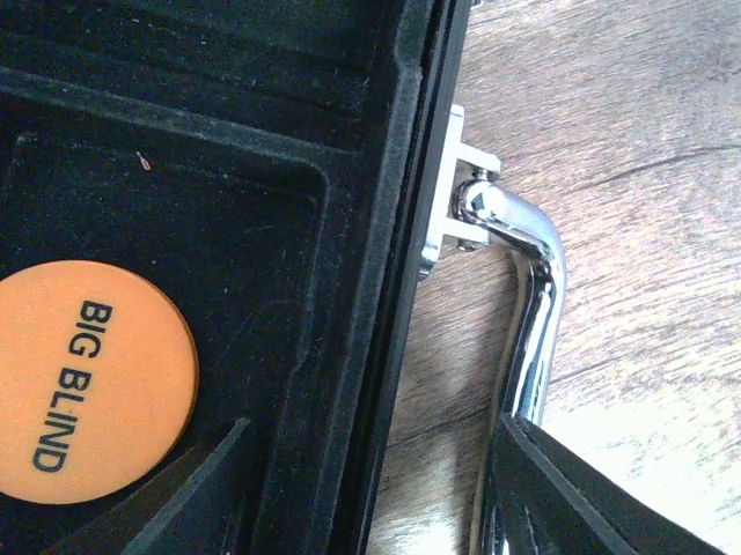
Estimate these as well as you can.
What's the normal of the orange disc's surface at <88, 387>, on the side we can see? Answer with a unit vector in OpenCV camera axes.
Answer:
[0.15, -0.08, -0.99]
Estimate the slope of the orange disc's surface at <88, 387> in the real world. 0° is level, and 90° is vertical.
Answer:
2 degrees
